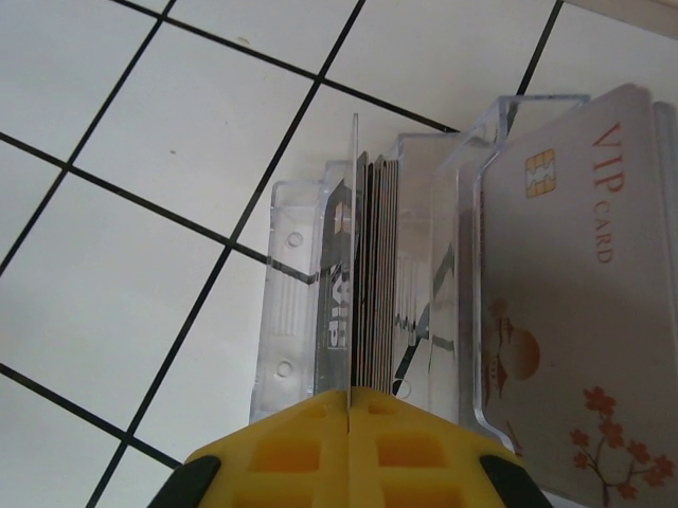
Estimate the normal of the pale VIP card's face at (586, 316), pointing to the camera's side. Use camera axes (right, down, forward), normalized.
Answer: [-0.88, -0.15, -0.45]
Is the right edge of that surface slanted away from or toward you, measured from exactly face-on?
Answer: toward
